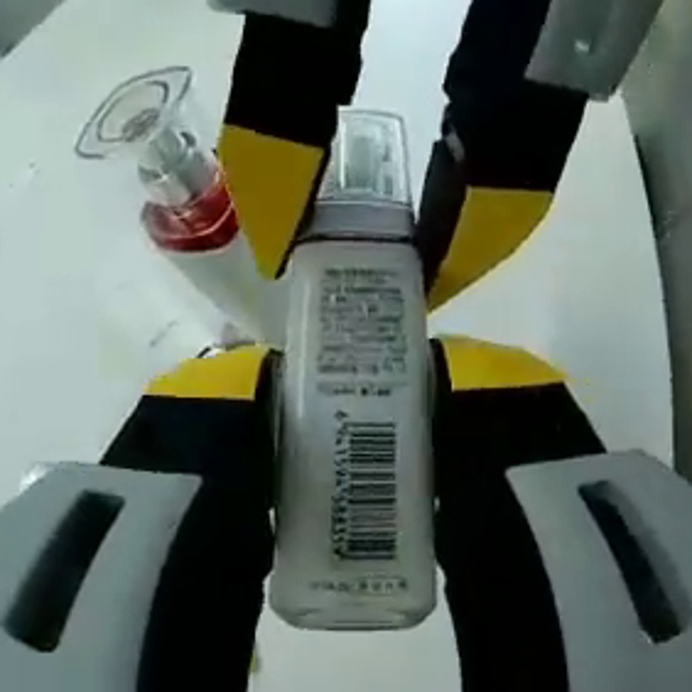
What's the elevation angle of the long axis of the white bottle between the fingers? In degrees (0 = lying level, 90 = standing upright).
0 deg.
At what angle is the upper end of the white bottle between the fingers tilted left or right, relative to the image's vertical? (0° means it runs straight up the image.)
Right by 1 deg.
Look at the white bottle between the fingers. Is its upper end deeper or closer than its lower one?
Deeper.
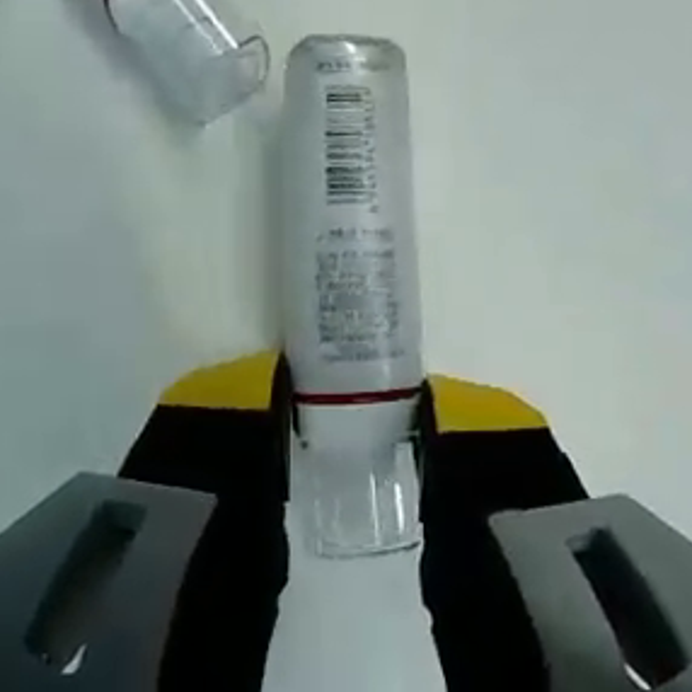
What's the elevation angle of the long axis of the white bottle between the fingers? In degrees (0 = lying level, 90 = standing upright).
3 deg.
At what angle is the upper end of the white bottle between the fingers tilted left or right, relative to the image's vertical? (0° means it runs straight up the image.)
Left by 3 deg.
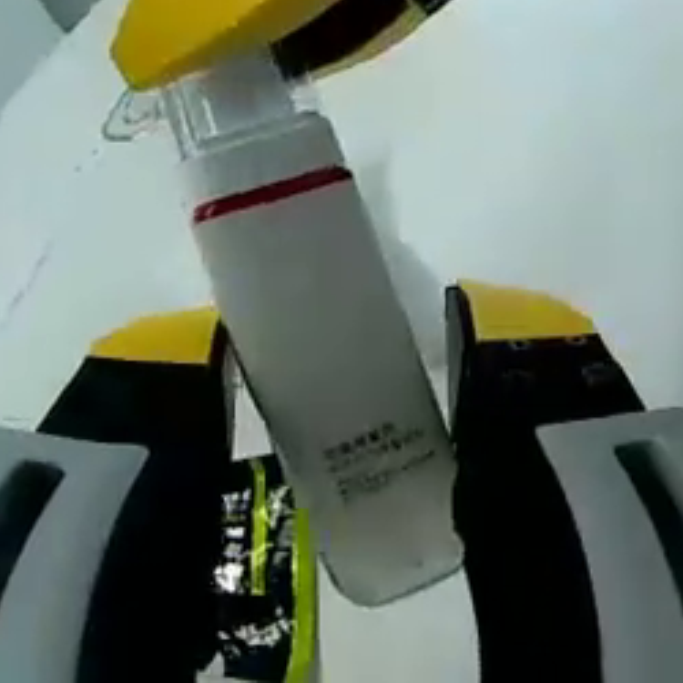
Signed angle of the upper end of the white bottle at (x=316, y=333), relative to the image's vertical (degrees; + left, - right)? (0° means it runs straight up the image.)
21
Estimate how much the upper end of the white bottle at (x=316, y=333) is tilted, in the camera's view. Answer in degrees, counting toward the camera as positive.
5
